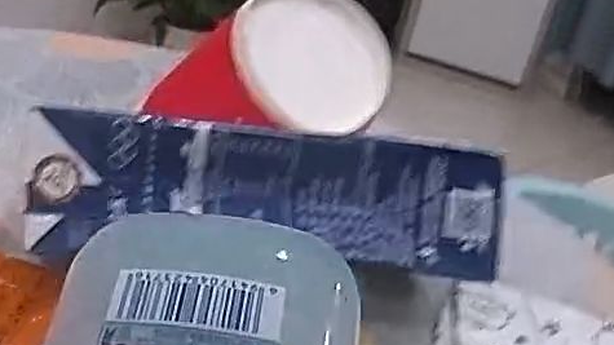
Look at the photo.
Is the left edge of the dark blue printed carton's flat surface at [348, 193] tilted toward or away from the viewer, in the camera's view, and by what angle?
toward by 21°
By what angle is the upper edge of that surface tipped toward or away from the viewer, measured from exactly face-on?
toward by 2°
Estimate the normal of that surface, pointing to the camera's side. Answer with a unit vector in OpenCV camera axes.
[0.31, 0.00, -0.95]
